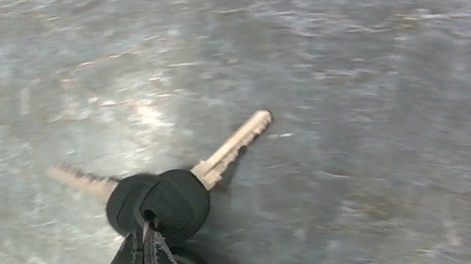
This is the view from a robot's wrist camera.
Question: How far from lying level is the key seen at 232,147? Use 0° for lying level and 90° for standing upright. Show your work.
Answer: Ends: upper 268,110; lower 199,182
Axis, lower to upper (right, down, forward): x=0.68, y=-0.72, z=-0.11
Up: x=-0.15, y=0.04, z=-0.99
Result: 1 degree

